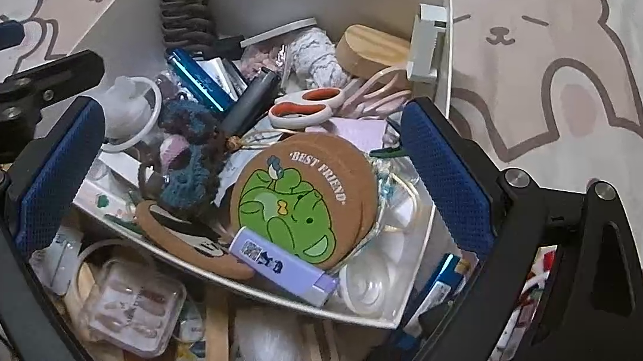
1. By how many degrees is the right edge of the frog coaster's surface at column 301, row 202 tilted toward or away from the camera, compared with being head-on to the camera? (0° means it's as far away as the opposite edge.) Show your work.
Normal (right, down, forward): x=-0.40, y=-0.02, z=-0.92
Result: 26° toward.
